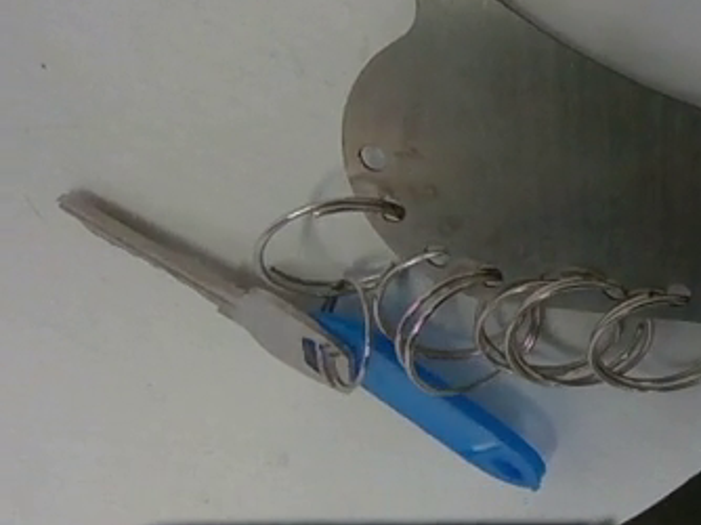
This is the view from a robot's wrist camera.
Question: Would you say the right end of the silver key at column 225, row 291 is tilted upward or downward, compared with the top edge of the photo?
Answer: Down.

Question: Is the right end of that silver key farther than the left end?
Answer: No.

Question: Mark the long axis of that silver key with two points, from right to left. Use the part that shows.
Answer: column 358, row 377 and column 69, row 191

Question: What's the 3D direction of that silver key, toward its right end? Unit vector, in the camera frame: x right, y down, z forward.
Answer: [0.78, 0.61, -0.17]

